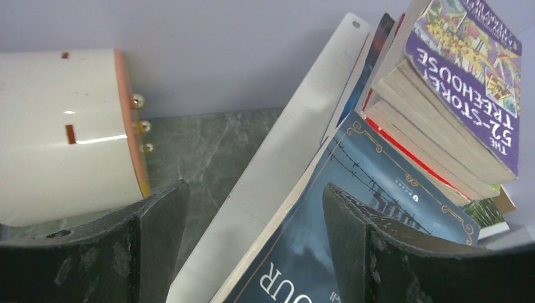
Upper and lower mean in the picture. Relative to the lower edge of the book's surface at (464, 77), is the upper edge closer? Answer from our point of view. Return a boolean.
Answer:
false
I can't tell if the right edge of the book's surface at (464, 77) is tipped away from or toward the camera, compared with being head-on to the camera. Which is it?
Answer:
away
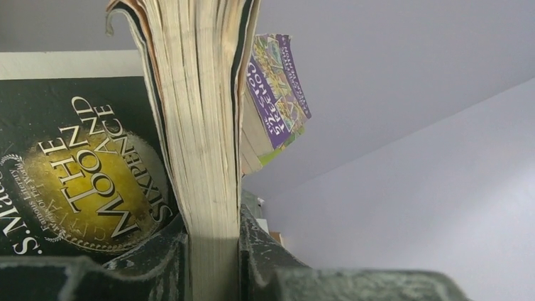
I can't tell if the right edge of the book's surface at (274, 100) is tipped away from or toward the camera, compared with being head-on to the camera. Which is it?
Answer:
away
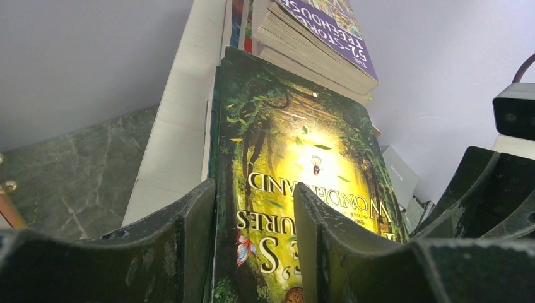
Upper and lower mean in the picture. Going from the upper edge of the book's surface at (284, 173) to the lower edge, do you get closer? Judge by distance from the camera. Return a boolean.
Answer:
true
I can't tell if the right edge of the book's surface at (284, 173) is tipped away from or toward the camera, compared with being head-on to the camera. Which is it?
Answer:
away
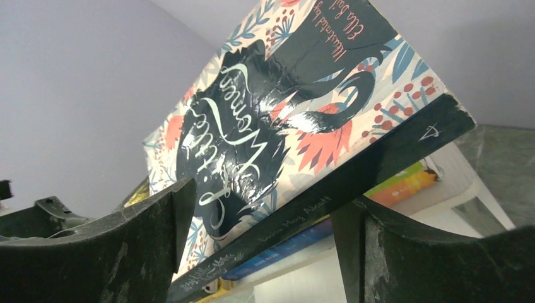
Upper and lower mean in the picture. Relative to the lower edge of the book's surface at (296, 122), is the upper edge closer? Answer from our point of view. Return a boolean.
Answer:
false
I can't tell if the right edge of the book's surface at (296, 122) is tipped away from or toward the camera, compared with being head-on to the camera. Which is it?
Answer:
toward
